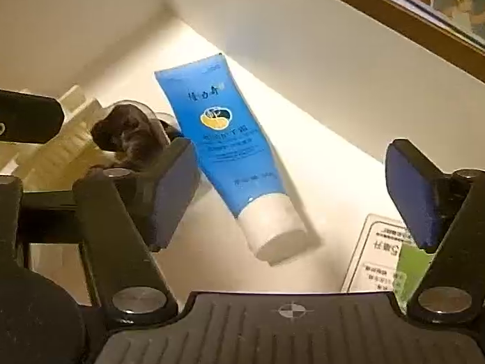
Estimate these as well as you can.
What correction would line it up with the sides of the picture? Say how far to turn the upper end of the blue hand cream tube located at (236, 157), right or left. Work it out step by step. Ends: upper (183, 57); lower (292, 255)
Result: Turn it 29° right.
